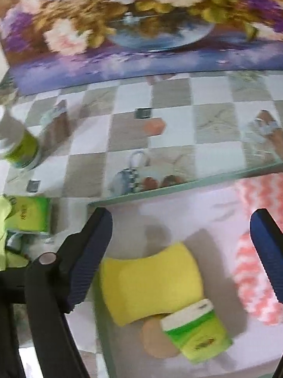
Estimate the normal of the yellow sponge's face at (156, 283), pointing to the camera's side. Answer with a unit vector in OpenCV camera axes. x=-0.25, y=-0.36, z=-0.90
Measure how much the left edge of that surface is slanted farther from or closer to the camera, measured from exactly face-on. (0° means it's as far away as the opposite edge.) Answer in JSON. {"direction": "farther", "degrees": 12}
